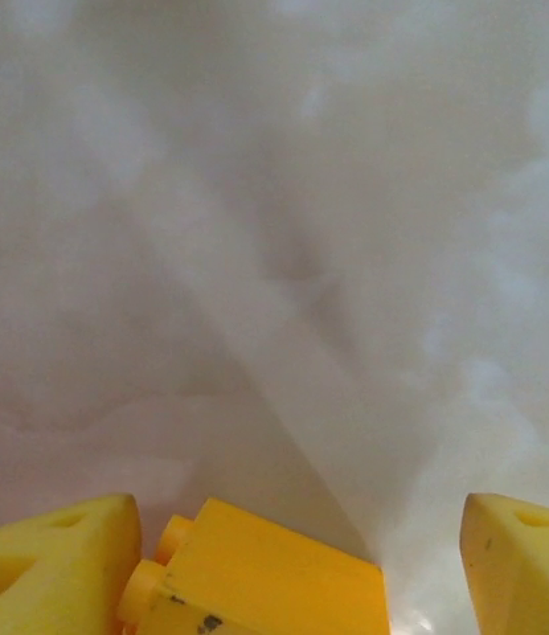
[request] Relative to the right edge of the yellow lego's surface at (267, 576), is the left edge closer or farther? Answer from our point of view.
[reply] closer
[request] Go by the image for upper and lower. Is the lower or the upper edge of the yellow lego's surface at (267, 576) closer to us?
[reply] lower
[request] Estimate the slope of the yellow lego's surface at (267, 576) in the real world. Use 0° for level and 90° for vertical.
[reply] 88°
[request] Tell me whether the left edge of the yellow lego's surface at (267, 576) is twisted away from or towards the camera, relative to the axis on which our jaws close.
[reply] towards
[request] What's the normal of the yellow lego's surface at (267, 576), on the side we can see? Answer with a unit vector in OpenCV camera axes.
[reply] x=0.38, y=-0.92, z=-0.10
